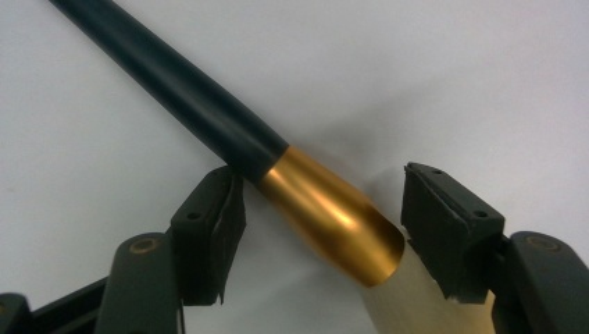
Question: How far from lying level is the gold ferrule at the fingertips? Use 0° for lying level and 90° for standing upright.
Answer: 15°

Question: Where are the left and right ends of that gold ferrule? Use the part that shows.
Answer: 273,164 and 392,273

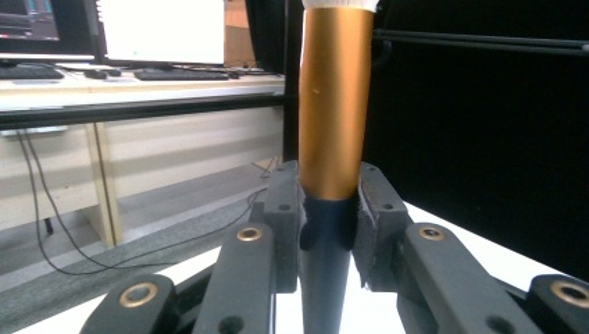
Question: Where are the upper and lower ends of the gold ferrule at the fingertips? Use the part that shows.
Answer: 341,7 and 325,199

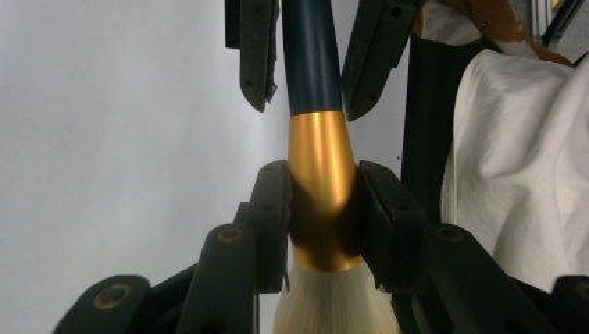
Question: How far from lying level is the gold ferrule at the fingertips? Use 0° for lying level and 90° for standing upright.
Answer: 8°

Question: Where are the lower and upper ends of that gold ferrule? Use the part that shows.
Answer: 327,271 and 319,111

